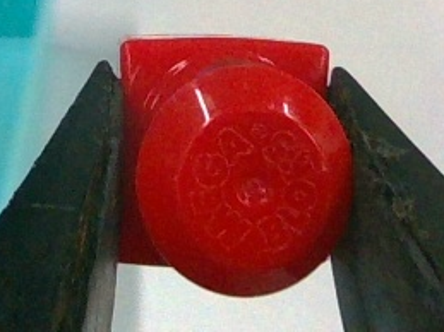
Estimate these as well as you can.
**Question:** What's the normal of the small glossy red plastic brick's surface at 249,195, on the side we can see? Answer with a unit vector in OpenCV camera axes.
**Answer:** [0.12, 0.15, -0.98]

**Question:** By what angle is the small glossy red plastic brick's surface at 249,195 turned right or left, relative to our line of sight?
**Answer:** 9 deg right

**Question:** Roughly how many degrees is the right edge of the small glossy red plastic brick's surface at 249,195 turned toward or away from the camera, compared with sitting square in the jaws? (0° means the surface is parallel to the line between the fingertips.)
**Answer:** 2 deg away from the camera

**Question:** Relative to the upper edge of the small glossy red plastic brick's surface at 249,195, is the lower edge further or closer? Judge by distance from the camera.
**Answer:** Further

